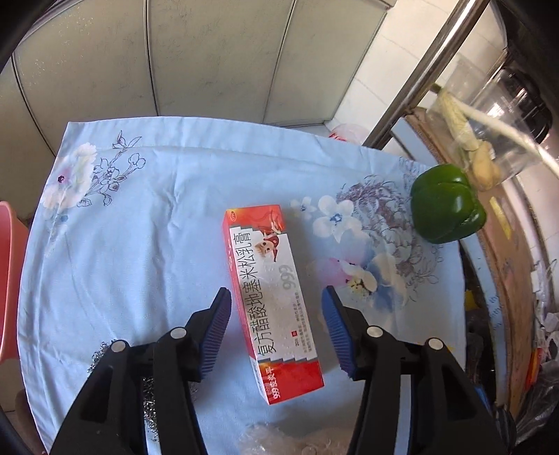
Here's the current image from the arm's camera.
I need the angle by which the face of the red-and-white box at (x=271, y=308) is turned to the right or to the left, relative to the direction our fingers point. 15 degrees right
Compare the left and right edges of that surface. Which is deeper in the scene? right
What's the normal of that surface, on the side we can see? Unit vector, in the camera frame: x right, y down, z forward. x=0.24, y=-0.39, z=-0.89
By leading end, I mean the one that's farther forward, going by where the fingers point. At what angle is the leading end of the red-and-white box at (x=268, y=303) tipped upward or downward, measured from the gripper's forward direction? 57 degrees up
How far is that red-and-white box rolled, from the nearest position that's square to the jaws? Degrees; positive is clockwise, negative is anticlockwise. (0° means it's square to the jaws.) -16
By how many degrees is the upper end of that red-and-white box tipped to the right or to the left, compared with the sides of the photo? 13 degrees left
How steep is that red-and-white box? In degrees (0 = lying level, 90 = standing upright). 0 degrees
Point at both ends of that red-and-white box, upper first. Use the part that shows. (x=247, y=205) and (x=293, y=399)
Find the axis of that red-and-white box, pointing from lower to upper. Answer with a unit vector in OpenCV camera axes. x=-0.23, y=-0.91, z=0.34
